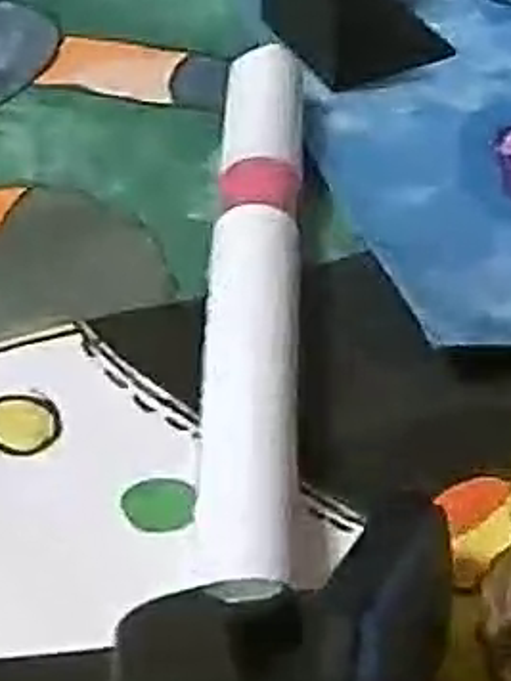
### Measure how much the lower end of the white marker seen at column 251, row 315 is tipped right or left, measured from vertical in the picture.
3° left

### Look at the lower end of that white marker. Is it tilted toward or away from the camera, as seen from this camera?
Toward

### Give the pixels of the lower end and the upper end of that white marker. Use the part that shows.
column 242, row 588 and column 269, row 42

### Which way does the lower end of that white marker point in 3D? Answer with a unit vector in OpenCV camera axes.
(-0.03, 0.71, -0.70)

